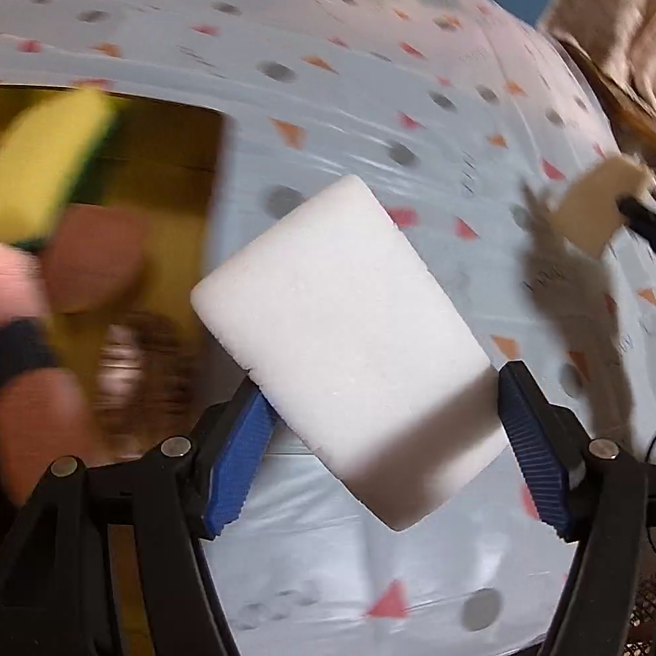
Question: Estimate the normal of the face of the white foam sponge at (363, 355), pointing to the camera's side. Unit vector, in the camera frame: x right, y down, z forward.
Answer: x=0.13, y=0.08, z=-0.99

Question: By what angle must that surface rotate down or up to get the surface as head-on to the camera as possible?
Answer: turn it 9 deg up

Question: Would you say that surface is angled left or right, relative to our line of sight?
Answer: right

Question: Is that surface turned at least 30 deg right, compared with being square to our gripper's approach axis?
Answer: no

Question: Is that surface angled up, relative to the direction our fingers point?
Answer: yes

